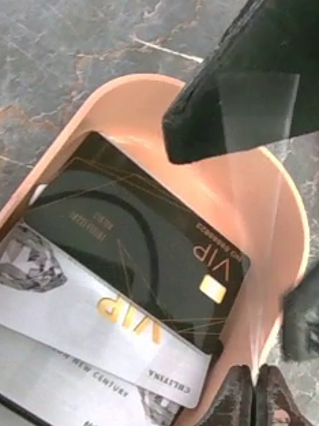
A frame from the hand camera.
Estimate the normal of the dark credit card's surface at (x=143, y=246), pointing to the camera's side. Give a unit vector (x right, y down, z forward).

[0.48, -0.40, -0.78]

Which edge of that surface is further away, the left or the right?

Right

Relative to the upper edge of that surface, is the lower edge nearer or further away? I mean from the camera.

Nearer

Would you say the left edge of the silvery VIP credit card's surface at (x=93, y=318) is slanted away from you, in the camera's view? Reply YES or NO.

NO

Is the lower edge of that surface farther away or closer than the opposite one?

Closer

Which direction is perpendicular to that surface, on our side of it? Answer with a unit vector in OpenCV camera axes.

[0.45, -0.35, -0.82]

